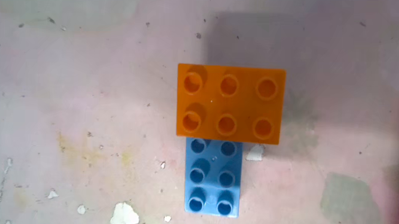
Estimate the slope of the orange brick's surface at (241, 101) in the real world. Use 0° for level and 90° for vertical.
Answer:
2°
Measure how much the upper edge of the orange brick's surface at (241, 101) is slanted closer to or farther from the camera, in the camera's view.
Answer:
Closer to the camera by 7°
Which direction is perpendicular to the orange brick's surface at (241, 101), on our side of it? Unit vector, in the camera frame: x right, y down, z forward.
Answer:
(-0.17, 0.15, -0.97)
